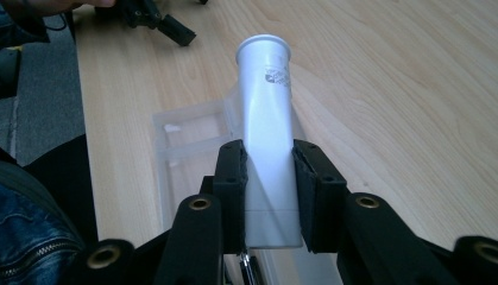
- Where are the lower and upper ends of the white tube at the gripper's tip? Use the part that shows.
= <274, 247> and <262, 34>
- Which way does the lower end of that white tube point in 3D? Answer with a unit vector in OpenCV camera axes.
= (0.03, 0.93, -0.36)
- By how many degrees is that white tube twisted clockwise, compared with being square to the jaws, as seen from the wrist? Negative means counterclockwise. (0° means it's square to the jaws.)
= -2
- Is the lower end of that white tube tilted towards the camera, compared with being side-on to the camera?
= yes
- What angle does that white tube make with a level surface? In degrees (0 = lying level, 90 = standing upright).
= 6 degrees
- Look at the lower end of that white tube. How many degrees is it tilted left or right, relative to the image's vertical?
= 3 degrees right
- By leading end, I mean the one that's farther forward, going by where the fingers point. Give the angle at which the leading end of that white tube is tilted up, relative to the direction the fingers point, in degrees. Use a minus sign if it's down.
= 51
